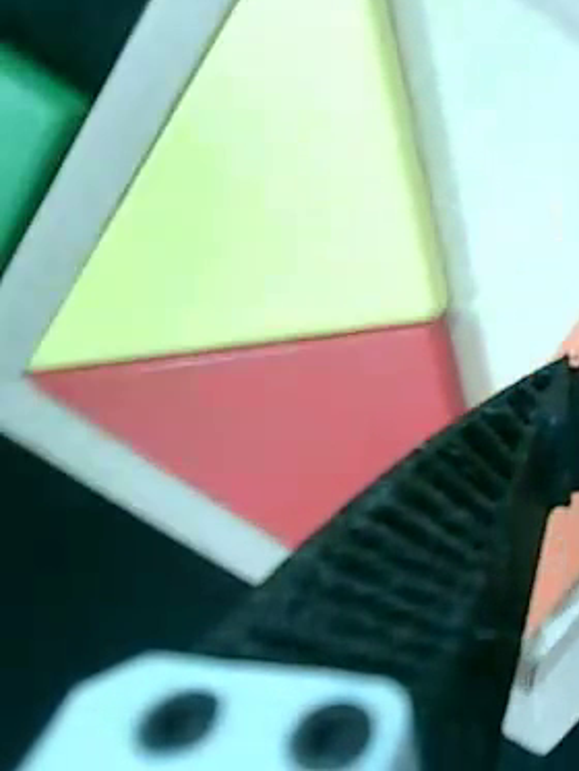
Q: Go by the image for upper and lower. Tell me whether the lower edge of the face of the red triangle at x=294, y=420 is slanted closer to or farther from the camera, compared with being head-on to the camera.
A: Farther from the camera
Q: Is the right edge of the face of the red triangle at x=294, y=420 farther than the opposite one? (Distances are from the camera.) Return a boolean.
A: False
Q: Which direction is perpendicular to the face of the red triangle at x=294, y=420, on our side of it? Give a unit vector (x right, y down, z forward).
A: x=-0.32, y=0.44, z=-0.84
